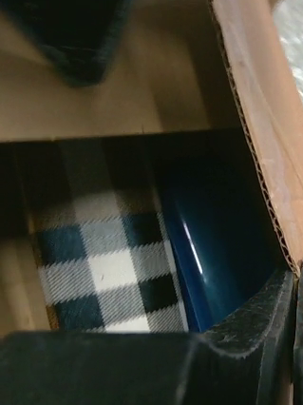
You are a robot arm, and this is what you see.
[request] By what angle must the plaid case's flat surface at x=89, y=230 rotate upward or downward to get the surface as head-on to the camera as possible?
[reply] turn it down by 6°
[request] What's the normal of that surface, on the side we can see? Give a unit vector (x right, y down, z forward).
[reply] (0.20, -0.17, -0.96)
